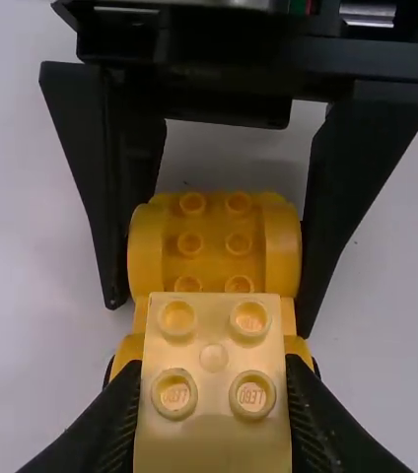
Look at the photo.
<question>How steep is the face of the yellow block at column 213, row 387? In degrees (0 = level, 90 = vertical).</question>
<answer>2 degrees</answer>
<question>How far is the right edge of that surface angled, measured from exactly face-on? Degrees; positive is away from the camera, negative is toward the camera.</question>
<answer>-2</answer>
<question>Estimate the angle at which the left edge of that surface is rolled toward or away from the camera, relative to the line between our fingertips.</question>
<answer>1 degree away</answer>
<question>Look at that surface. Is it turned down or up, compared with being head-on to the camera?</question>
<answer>Up</answer>
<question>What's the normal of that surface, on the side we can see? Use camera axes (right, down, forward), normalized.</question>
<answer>[-0.04, -0.52, -0.85]</answer>
